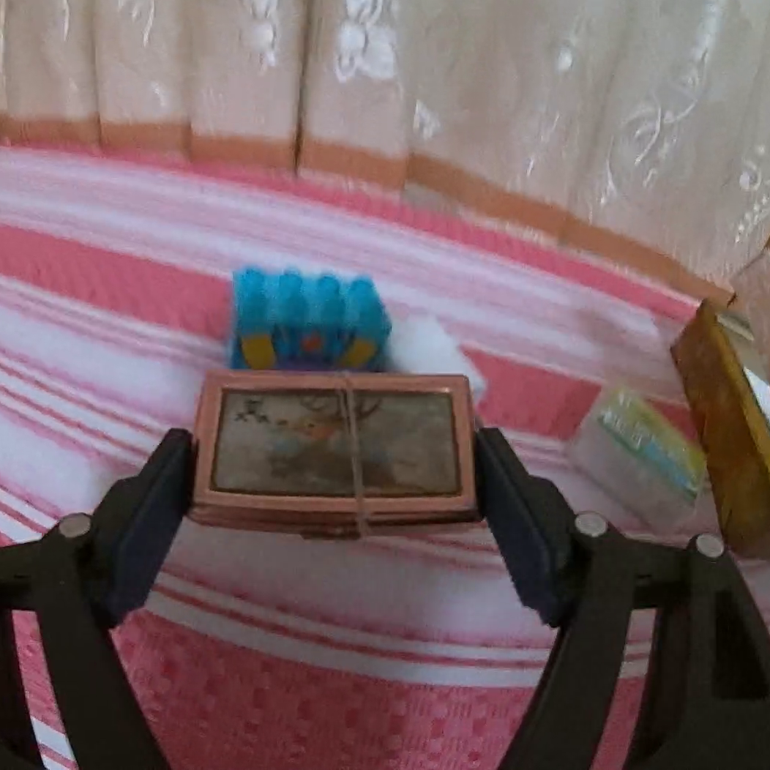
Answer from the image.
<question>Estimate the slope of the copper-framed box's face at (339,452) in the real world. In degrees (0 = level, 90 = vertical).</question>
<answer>16°</answer>
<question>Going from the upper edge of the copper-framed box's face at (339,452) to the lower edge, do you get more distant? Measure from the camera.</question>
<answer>Nope</answer>
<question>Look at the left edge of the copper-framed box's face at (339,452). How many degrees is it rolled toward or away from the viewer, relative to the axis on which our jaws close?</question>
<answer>0°</answer>
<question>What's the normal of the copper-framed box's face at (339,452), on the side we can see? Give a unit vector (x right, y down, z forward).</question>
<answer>(0.10, -0.49, -0.87)</answer>
